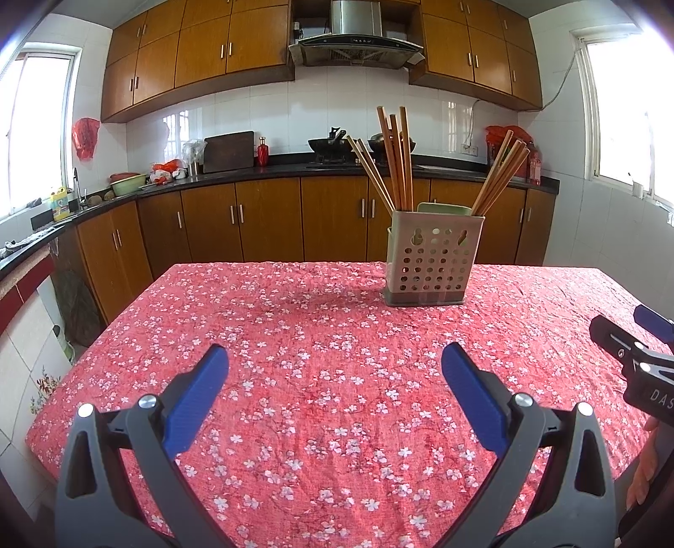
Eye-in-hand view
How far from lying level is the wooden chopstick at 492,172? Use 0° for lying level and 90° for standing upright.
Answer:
70 deg
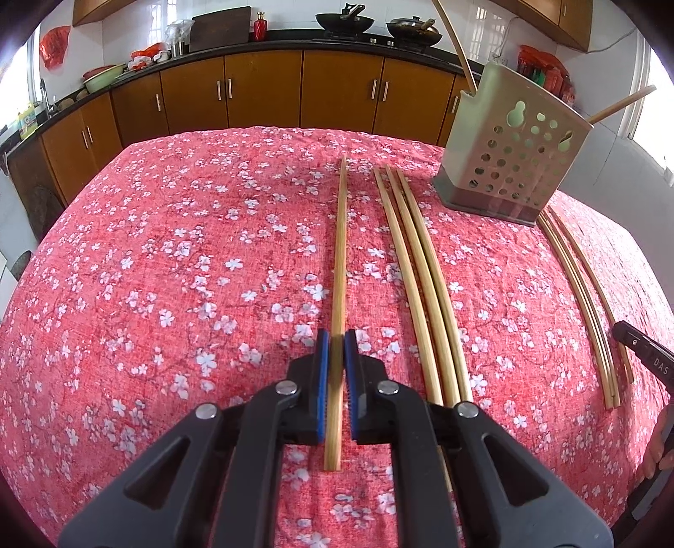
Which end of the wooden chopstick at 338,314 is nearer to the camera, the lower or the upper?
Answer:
the lower end
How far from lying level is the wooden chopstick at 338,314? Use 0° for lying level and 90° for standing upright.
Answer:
0 deg
